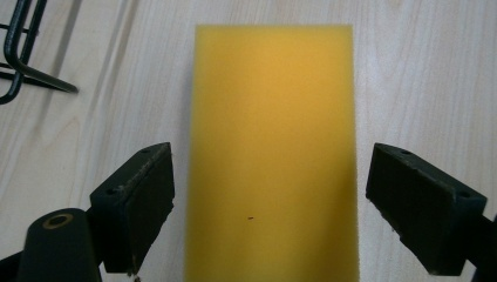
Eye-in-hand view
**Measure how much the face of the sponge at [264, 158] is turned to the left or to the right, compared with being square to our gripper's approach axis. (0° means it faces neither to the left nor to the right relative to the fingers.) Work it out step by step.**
Normal (right, down, forward): x=-0.03, y=-0.12, z=-0.99
Fingers: x=0.00, y=-0.30, z=0.95
Result: 2° to the left.

